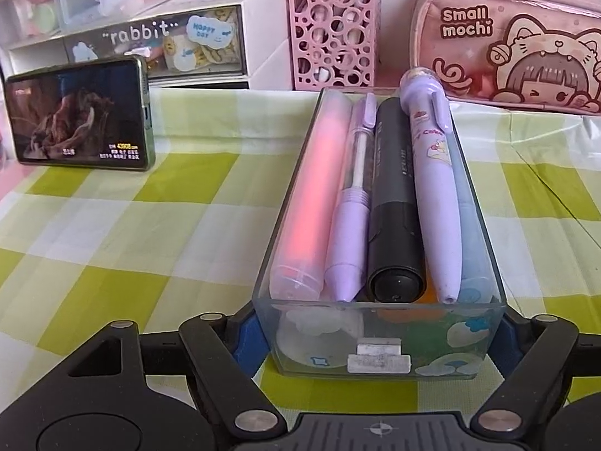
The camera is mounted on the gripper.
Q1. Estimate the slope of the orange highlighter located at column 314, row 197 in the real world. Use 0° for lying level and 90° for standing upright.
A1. 1°.

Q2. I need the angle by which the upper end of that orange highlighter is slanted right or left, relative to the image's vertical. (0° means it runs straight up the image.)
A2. 14° right.

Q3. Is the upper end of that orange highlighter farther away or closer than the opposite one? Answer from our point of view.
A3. Farther away.

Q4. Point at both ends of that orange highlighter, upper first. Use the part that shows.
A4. column 342, row 92 and column 290, row 303

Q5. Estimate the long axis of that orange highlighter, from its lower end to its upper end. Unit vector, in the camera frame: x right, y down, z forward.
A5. (0.17, -0.64, 0.75)

